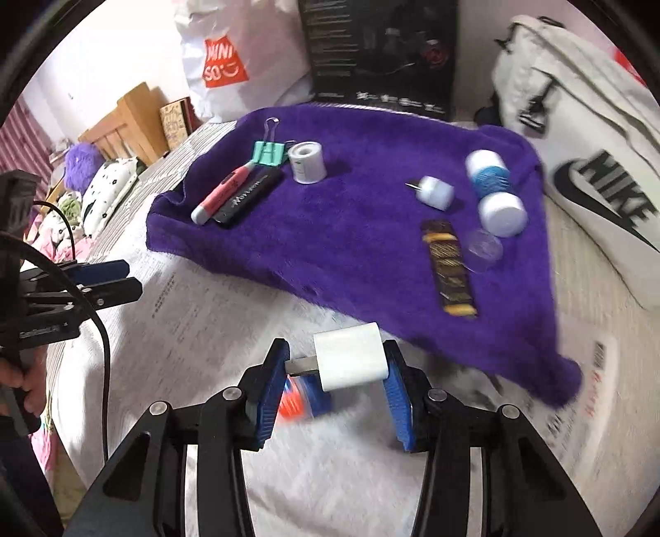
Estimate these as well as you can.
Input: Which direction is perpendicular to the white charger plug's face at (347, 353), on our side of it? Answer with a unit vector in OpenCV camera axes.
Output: (-0.07, -0.49, -0.87)
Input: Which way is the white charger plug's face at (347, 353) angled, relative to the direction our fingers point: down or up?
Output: up
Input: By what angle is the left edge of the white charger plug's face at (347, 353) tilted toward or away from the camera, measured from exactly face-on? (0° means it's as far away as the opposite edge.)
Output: 0 degrees
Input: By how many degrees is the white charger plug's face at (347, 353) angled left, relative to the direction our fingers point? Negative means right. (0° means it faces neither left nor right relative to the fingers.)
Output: 4
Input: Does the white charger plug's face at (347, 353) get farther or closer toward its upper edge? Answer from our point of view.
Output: farther
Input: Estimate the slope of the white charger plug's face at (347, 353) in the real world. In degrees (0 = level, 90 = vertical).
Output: 6 degrees
